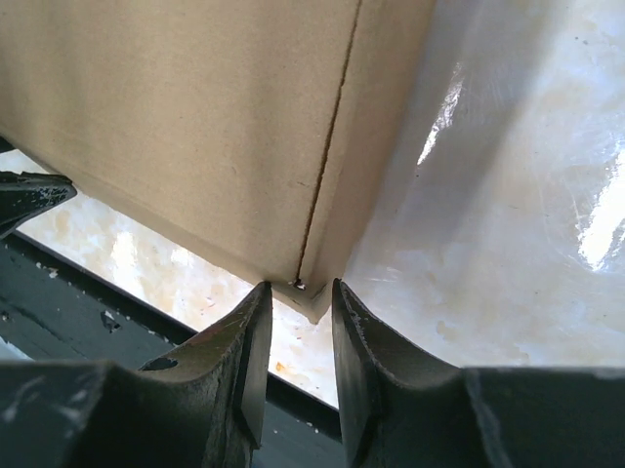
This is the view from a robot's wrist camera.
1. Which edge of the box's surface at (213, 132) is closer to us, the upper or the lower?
the upper edge
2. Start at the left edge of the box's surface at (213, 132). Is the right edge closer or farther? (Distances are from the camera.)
closer
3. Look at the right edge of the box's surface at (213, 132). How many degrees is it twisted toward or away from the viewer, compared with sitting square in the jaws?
27 degrees toward the viewer
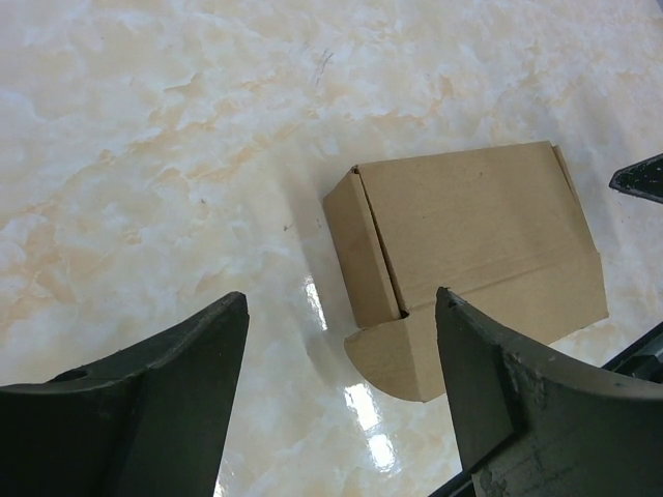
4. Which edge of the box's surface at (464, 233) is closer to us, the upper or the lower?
the lower edge
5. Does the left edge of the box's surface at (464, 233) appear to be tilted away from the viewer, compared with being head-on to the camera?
nope
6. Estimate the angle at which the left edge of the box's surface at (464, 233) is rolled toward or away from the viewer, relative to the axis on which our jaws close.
23 degrees toward the viewer
